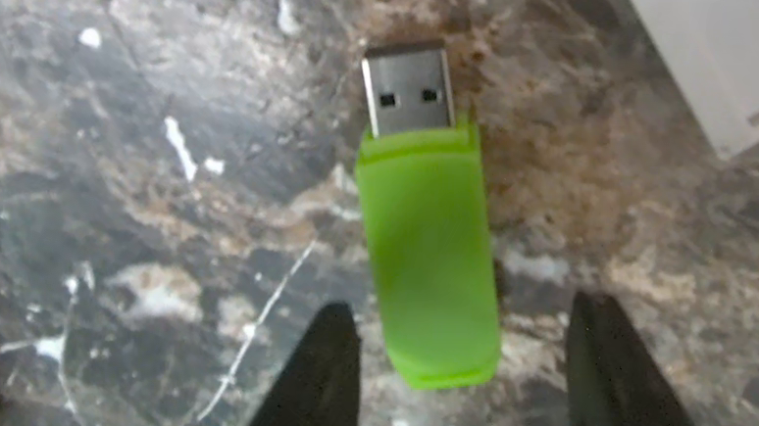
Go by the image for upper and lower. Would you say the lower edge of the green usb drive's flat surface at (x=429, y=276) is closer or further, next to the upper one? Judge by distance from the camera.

further

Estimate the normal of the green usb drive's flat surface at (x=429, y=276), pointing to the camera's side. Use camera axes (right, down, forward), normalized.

(-0.11, 0.61, -0.78)

